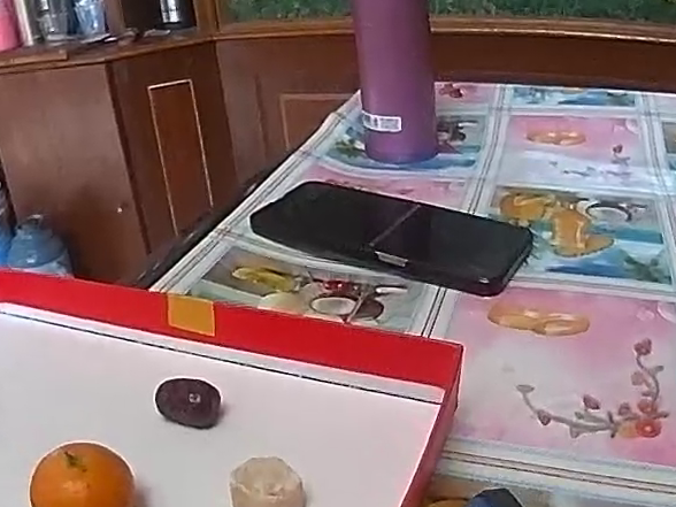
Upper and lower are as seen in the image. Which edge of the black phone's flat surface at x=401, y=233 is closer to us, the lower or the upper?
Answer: the lower edge
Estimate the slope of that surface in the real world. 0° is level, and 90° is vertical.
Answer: 3 degrees
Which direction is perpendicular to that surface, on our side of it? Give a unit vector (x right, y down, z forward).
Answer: [-0.03, -0.88, -0.48]
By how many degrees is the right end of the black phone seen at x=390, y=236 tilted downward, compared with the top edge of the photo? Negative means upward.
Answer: 12
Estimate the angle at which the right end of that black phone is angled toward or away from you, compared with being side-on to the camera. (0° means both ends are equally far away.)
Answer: 23 degrees toward me
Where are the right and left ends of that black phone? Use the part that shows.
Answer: x=527, y=267 and x=252, y=207
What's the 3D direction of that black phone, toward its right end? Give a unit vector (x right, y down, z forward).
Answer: [0.88, 0.20, -0.43]
